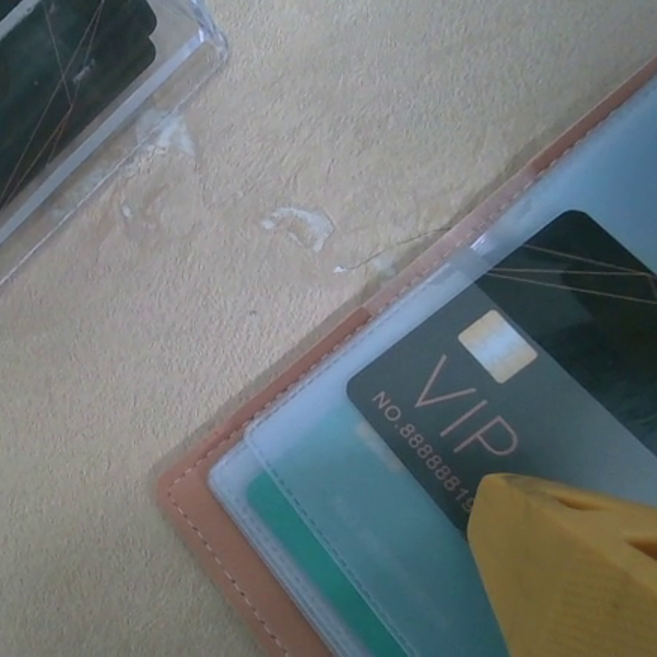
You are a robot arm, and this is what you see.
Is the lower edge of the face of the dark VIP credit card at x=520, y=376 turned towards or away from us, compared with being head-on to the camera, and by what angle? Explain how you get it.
Normal (right, down, forward): x=-0.02, y=-0.18, z=-0.98
Result: 7° towards us
